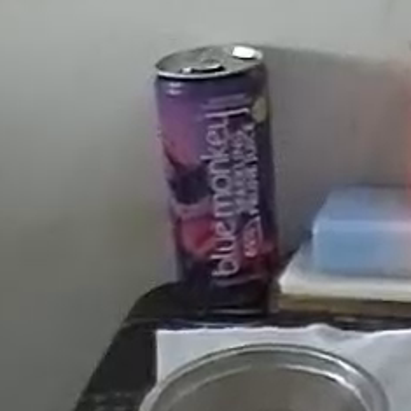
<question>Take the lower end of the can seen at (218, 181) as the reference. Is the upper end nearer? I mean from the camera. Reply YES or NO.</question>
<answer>YES</answer>
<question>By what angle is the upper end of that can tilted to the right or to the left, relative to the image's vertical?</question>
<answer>6 degrees left</answer>
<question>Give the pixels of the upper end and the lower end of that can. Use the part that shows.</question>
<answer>(204, 46) and (233, 317)</answer>
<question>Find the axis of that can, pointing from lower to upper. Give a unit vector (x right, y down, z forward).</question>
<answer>(-0.11, -0.91, -0.40)</answer>
